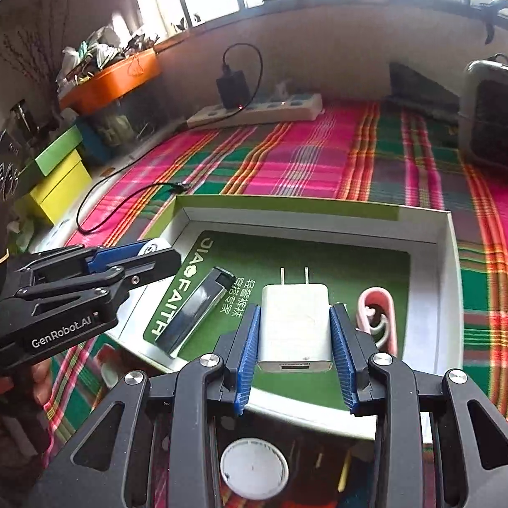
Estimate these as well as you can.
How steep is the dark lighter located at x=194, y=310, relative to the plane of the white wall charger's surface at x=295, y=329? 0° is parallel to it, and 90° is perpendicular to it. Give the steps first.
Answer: Ends: upper x=227, y=270; lower x=162, y=351
Axis, lower to upper (right, down, forward): x=0.60, y=-0.72, z=0.34
Other normal: x=-0.14, y=-0.58, z=-0.80
Result: 4 degrees
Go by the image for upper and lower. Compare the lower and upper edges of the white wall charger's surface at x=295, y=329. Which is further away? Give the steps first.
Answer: Normal (right, down, forward): x=-0.14, y=-0.58, z=-0.80
Result: The upper edge
